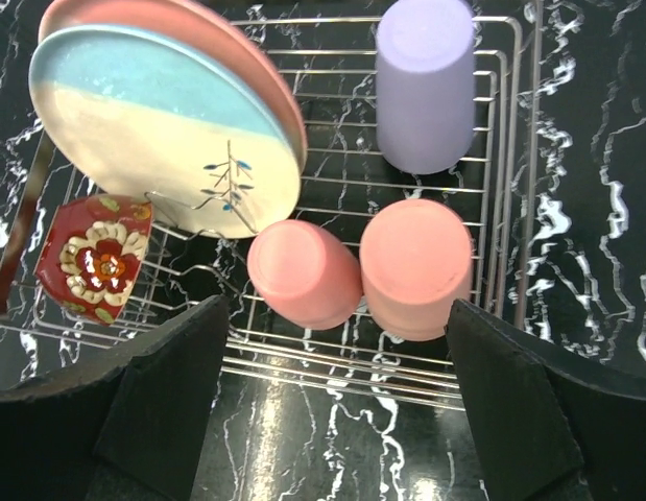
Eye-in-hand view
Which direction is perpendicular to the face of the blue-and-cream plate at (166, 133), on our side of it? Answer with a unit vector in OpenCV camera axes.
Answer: [-0.21, 0.82, -0.53]
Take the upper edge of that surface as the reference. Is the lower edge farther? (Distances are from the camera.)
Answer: Yes.
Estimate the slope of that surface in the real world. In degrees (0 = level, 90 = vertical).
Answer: 69°.
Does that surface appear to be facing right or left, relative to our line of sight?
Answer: Left.
